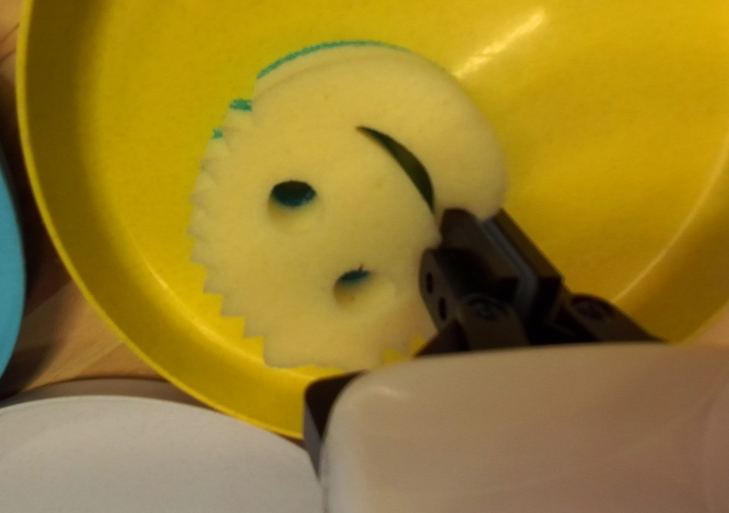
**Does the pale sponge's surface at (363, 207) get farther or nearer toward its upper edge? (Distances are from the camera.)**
nearer

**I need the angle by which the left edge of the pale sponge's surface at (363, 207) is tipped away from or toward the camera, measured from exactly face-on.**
7 deg toward

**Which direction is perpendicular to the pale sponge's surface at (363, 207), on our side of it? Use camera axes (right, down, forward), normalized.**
x=0.11, y=0.45, z=-0.89

